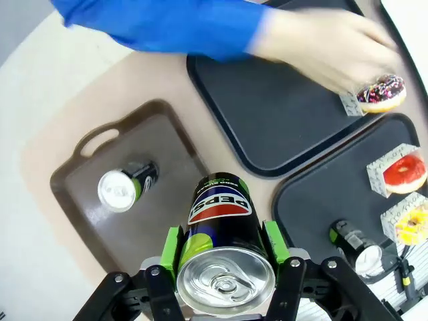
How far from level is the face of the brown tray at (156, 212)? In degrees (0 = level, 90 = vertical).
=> 1°.
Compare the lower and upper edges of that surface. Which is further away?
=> Lower.
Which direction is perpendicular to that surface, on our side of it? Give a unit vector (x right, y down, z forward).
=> x=-0.04, y=0.18, z=-0.98
